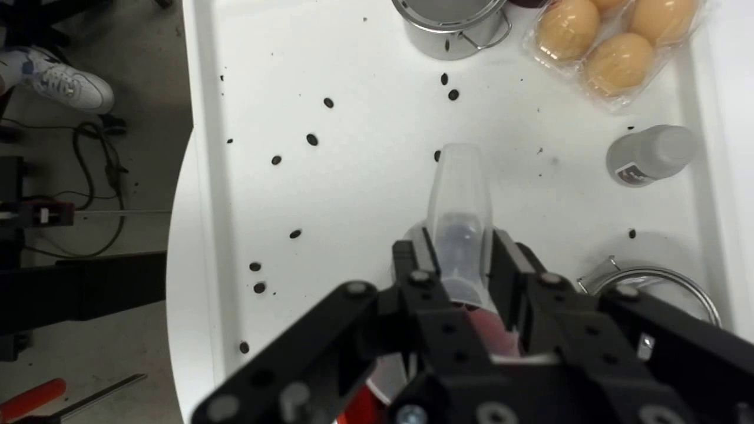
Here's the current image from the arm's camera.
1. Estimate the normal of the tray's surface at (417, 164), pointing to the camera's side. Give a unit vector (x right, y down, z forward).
(-0.18, -0.03, -0.98)
